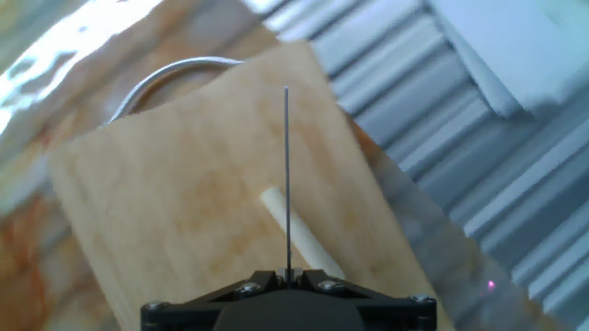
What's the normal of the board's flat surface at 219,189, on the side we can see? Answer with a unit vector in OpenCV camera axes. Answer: [0.03, -0.02, -1.00]
